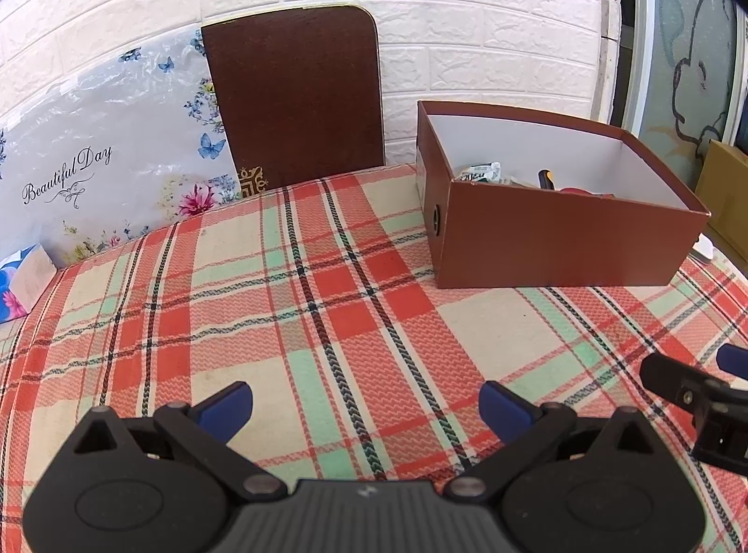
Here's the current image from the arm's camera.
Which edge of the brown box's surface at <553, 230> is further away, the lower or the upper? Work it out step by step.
Normal (right, down, forward): x=0.00, y=0.75, z=-0.66
Result: Lower

